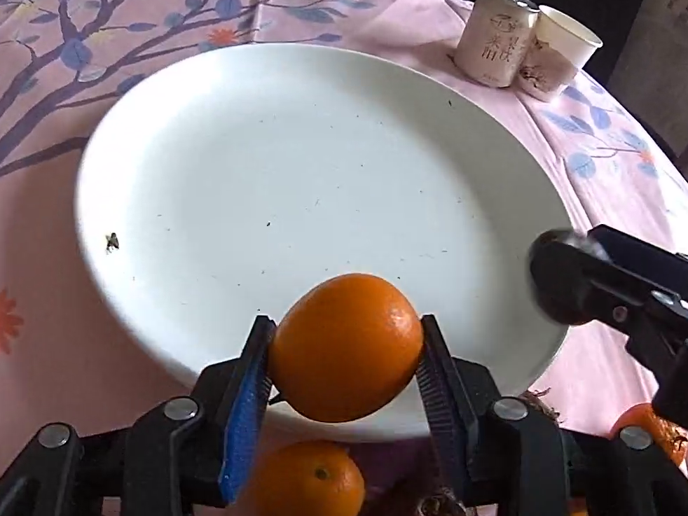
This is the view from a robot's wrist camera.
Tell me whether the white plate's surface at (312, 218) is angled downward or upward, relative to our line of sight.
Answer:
Up
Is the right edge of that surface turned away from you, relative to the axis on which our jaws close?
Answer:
Yes
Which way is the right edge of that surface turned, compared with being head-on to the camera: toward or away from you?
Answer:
Away
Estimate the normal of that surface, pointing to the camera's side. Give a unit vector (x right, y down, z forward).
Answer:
x=0.24, y=-0.58, z=-0.78
